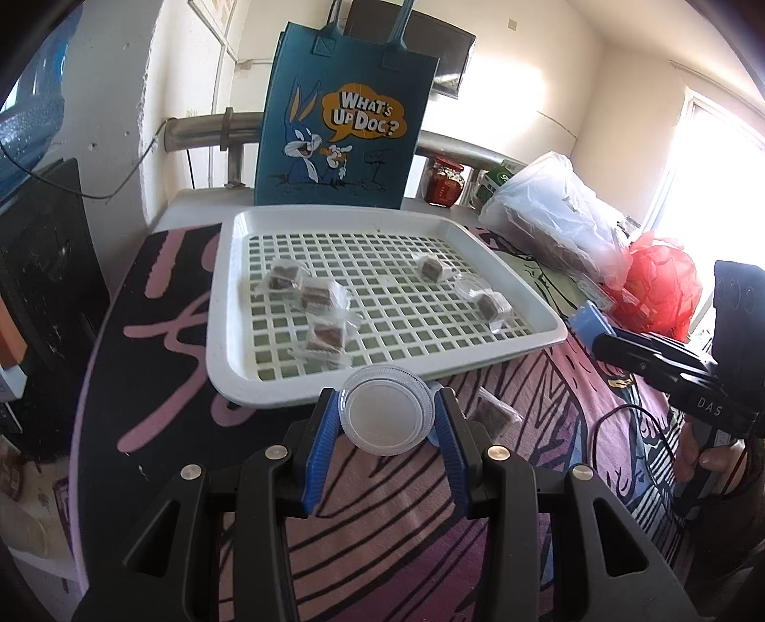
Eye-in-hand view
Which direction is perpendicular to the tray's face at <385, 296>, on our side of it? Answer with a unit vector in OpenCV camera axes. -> [0.23, -0.75, -0.62]
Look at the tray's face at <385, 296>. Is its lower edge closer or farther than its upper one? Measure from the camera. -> Closer
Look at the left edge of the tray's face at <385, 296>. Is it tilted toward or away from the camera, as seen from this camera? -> Toward
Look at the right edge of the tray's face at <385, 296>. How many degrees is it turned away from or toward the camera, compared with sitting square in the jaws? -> 13° away
